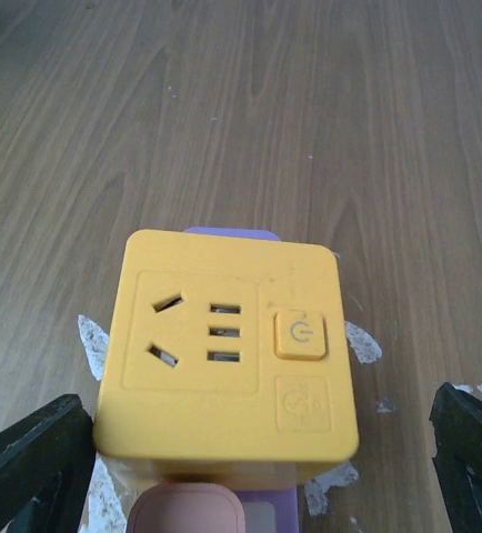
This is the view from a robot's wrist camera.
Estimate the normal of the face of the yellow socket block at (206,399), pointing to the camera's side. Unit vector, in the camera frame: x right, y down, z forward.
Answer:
x=0.12, y=-0.53, z=-0.84
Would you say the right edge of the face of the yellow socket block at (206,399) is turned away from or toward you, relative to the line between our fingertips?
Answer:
away
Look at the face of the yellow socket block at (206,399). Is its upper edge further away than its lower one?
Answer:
yes
